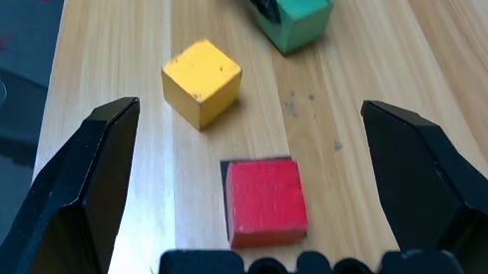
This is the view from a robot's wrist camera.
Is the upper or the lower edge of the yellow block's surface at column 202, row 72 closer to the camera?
the lower edge
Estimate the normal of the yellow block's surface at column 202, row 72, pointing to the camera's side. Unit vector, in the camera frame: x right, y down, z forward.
[0.12, -0.44, -0.89]
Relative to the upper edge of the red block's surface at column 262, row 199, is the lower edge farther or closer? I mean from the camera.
closer
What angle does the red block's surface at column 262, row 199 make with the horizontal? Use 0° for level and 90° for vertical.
2 degrees
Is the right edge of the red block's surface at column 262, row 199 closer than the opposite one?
no
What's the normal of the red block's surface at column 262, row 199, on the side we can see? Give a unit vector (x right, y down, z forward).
[0.09, -0.43, -0.90]
